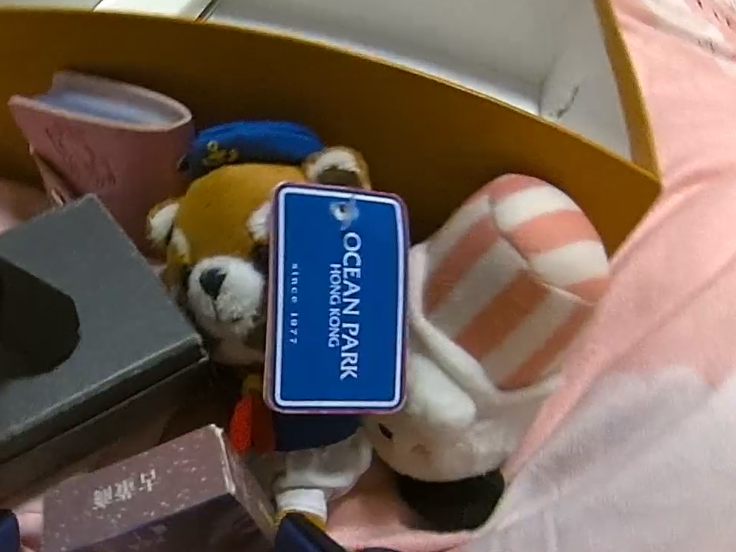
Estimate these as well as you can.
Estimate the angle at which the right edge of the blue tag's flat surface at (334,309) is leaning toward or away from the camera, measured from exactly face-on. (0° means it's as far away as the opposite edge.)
away by 19°
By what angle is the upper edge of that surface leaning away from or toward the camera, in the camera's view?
0°
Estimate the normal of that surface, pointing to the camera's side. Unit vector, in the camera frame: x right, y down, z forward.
x=0.37, y=-0.06, z=-0.93
